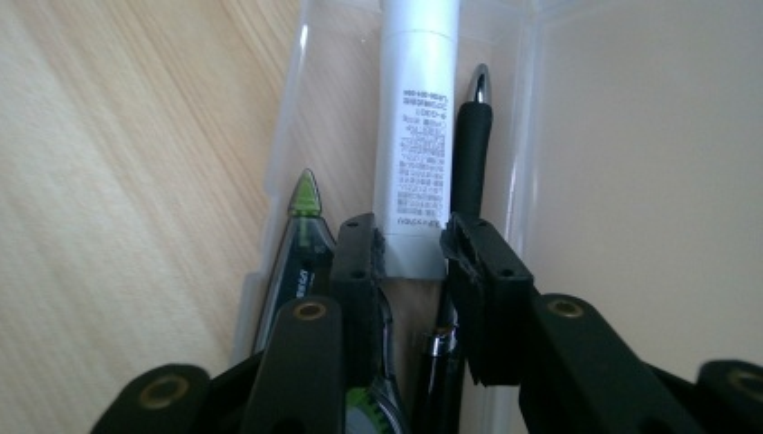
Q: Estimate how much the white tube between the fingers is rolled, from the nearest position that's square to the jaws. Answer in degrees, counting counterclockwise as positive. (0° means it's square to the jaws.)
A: -2
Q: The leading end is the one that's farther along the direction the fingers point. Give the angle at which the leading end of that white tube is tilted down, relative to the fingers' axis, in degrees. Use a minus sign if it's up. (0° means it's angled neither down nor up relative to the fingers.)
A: -74
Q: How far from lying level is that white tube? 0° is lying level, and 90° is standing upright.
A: 10°
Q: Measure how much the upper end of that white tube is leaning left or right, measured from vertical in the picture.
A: 3° right
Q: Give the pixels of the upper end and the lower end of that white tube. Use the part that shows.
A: [420, 0] and [408, 277]
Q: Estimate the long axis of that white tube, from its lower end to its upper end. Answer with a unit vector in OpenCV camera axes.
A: [0.04, -1.00, -0.03]
